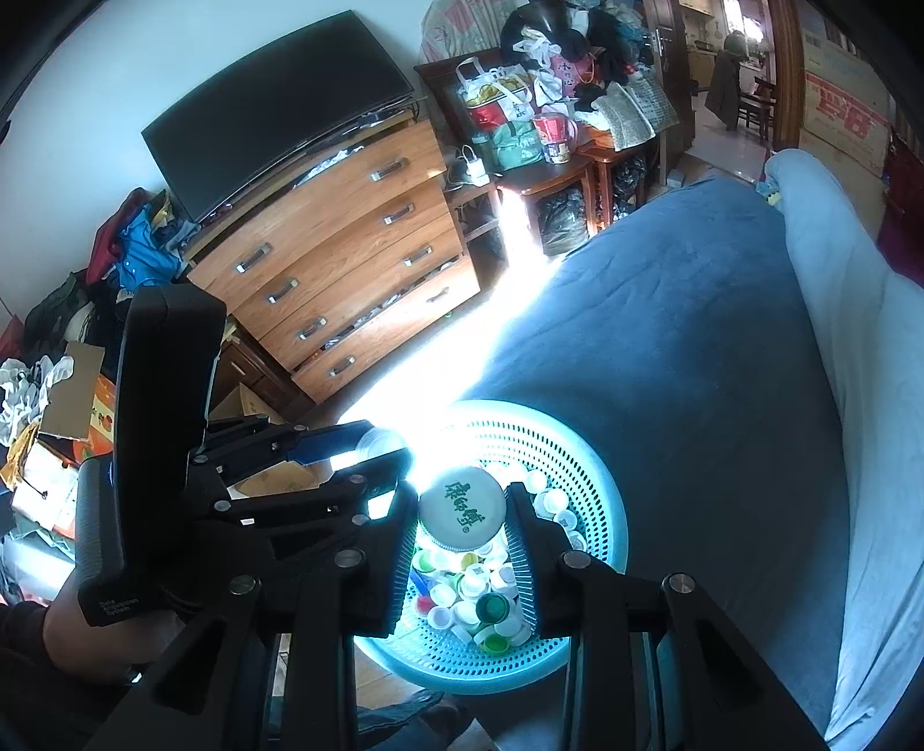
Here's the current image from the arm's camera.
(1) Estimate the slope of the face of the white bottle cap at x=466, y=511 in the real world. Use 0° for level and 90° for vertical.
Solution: 24°
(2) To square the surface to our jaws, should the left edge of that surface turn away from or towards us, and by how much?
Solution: 0°
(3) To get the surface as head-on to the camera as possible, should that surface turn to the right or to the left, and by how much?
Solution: turn it left by 2°
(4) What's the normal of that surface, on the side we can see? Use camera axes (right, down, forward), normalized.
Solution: x=0.02, y=-0.27, z=-0.96
